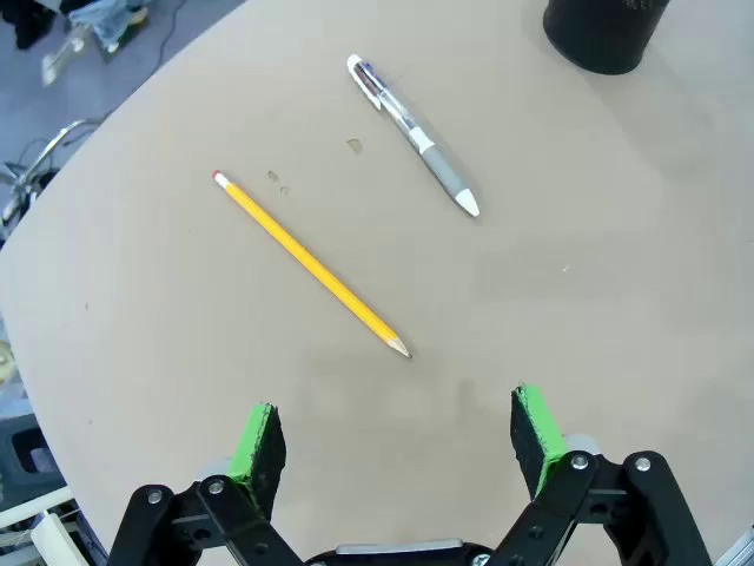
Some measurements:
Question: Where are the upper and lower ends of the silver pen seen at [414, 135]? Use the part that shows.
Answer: [347, 58] and [477, 215]

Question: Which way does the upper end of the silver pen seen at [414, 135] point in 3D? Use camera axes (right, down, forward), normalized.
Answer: x=-0.54, y=-0.81, z=0.20

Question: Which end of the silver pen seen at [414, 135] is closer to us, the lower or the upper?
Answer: lower

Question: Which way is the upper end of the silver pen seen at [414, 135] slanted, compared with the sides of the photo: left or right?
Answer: left

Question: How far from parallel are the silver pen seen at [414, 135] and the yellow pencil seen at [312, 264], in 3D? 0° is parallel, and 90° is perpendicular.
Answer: 14°

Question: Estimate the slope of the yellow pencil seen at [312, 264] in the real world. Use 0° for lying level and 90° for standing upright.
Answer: 0°

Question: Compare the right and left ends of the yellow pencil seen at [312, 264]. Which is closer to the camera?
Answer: right

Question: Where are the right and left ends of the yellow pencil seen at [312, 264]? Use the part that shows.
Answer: [410, 356] and [214, 171]

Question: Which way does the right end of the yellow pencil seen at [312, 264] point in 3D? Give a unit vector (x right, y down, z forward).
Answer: x=0.73, y=0.66, z=-0.20

